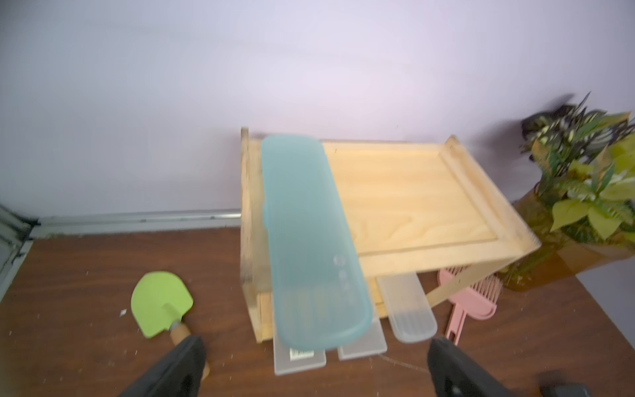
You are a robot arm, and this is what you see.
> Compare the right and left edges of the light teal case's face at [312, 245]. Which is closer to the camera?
Left
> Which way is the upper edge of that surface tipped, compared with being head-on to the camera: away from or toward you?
Away
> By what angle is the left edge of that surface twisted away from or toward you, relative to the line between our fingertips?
Toward by 9 deg
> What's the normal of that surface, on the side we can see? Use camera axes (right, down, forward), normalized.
x=0.15, y=-0.60, z=-0.78
